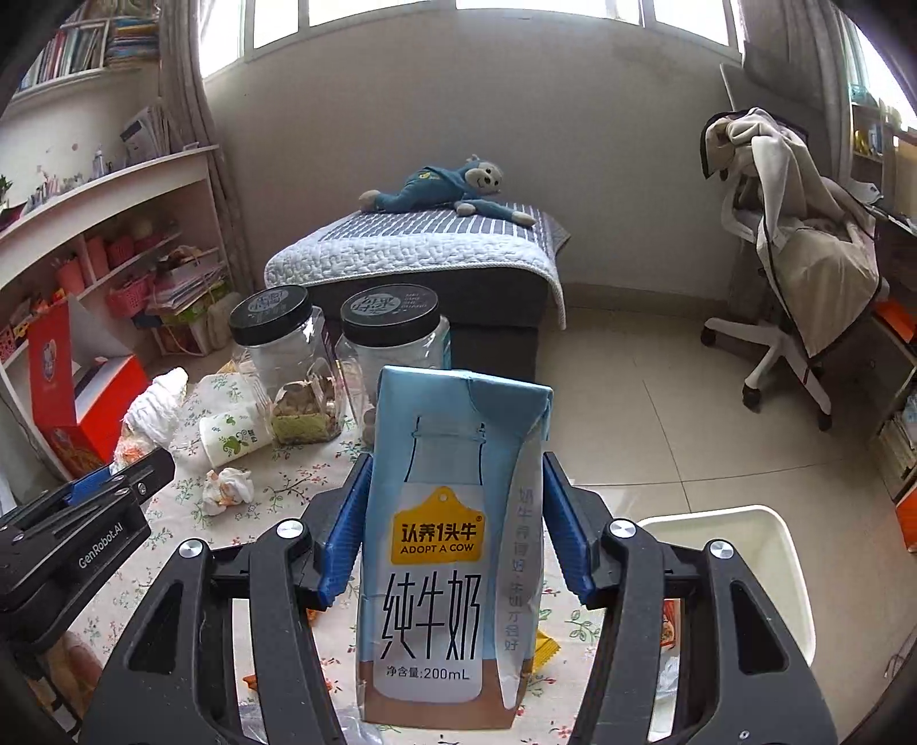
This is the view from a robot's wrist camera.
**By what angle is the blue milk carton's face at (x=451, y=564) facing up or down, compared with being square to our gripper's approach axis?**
Up by 36 degrees.

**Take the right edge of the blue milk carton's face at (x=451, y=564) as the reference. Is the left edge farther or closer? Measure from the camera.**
Closer.

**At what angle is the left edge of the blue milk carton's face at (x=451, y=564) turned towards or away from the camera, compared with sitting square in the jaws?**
Towards by 13 degrees.

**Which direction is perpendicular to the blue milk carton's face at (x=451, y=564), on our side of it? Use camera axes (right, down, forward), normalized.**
x=0.22, y=-0.35, z=-0.91

